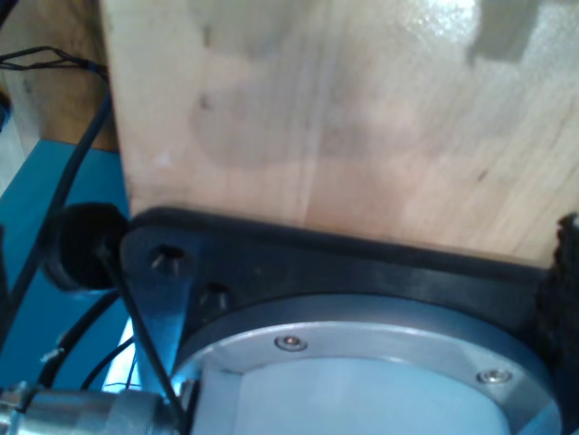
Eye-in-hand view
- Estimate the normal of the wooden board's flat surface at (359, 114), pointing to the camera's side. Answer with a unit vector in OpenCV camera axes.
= [-0.10, 0.71, -0.70]
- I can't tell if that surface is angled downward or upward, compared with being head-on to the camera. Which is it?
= down
